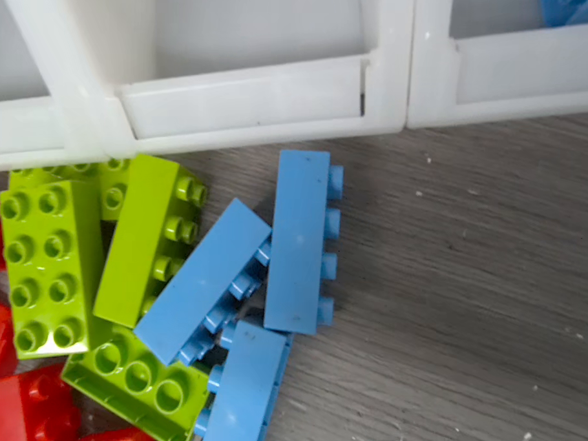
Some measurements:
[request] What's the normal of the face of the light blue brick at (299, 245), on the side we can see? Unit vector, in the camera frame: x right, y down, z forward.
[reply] (-0.13, -0.12, -0.98)
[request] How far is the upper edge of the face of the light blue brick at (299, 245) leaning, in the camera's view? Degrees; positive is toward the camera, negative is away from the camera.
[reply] -4
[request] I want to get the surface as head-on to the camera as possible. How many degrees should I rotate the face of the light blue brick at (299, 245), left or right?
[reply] Turn it right by 7°
